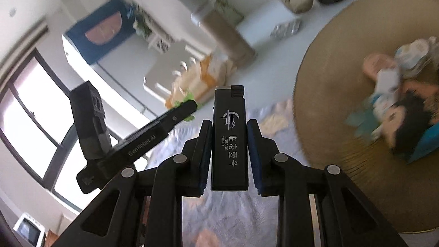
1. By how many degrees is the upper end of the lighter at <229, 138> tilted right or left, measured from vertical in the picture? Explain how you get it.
Ends: upper <228, 85>; lower <230, 191>
Result: left by 1 degree
